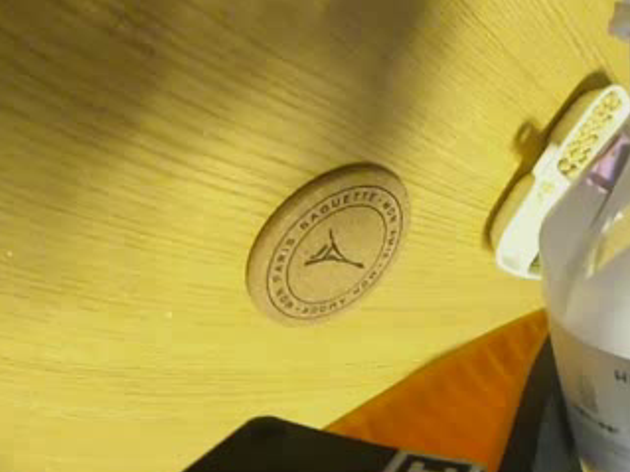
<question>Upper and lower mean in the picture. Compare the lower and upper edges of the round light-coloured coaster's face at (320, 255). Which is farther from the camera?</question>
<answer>Lower</answer>
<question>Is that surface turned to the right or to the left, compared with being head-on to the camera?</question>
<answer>Right</answer>
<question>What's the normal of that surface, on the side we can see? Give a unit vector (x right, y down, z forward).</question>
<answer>(0.58, 0.45, -0.68)</answer>
